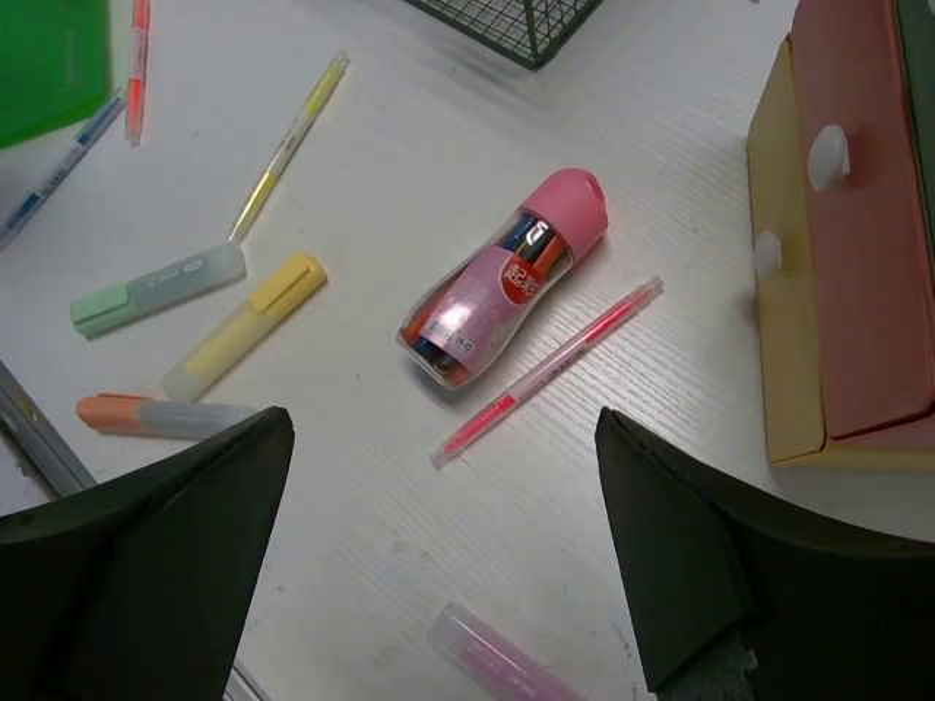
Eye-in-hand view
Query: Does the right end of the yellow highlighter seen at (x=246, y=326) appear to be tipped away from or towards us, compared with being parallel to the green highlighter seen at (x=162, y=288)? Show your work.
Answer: Ends: right (x=317, y=261); left (x=170, y=397)
Axis, left to right (right, down, forward): [0.74, -0.67, -0.01]
Other ends: right (x=244, y=256); left (x=72, y=324)
Other axis, left to right: [0.94, -0.34, -0.07]
Result: Away
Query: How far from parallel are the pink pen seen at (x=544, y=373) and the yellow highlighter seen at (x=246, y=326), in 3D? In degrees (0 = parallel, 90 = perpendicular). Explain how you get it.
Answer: Ends: right (x=660, y=279); left (x=432, y=462)
Axis, left to right (right, down, forward): [0.78, -0.62, 0.04]
Other ends: right (x=317, y=261); left (x=170, y=397)
Other axis, left to right: [0.74, -0.67, -0.01]
Result: 5 degrees
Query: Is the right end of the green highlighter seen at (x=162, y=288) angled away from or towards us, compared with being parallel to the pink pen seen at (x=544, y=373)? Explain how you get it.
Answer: Ends: right (x=244, y=256); left (x=72, y=324)
Axis, left to right (right, down, forward): [0.94, -0.34, -0.07]
Other ends: right (x=660, y=279); left (x=432, y=462)
Other axis, left to right: [0.78, -0.62, 0.04]
Result: Towards
